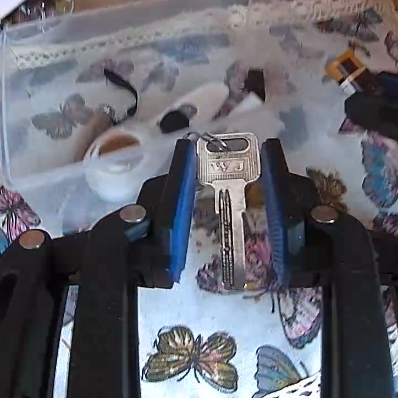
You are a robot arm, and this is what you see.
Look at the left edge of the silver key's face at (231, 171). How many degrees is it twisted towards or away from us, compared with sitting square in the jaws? towards us by 3°
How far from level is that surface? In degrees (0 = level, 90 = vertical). 24°
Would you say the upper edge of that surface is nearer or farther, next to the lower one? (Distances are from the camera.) farther
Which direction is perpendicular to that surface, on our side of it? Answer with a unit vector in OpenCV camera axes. (-0.02, -0.09, -1.00)
